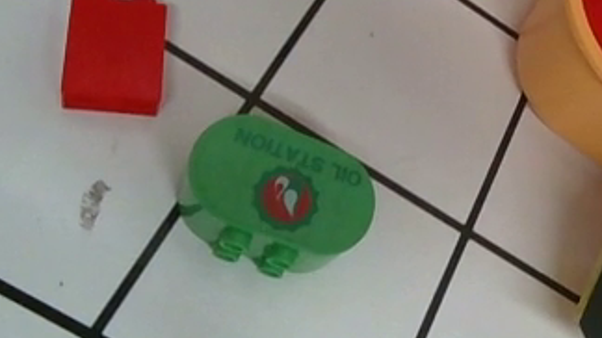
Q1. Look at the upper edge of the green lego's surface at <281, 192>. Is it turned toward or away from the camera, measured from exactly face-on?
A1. away from the camera

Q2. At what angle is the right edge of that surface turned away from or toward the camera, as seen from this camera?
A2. away from the camera by 13°

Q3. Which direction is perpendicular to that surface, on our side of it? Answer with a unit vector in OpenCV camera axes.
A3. (0.24, -0.31, -0.92)

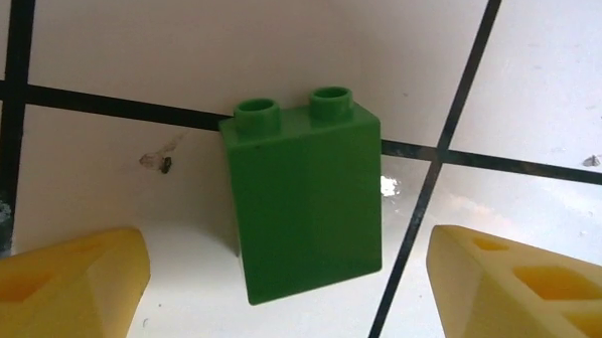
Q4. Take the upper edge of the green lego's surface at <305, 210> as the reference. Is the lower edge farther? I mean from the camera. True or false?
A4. true

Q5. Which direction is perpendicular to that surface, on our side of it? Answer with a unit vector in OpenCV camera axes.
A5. (0.30, 0.43, -0.85)

